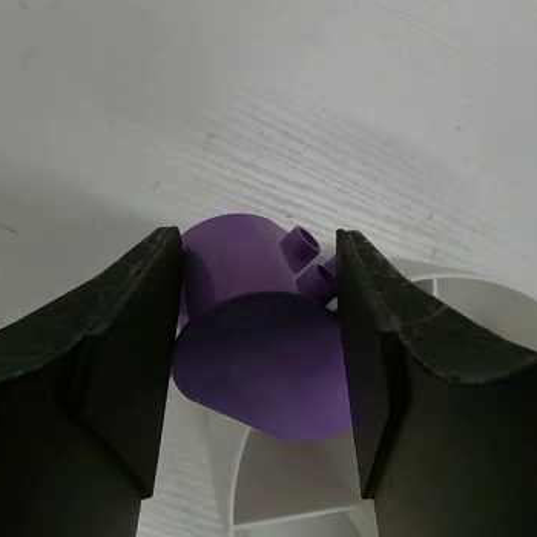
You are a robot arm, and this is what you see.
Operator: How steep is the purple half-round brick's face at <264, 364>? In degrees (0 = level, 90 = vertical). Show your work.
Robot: Normal (right, down, forward): [0.11, 0.63, -0.77]
Up: [0.21, 0.11, -0.97]
Result: 33°.
